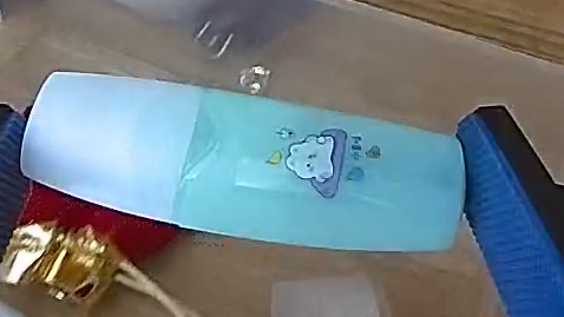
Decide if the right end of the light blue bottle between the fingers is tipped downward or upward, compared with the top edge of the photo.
down
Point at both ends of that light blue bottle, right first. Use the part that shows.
[463, 201] and [27, 121]
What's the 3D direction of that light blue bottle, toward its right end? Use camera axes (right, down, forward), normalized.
[0.98, 0.18, 0.03]
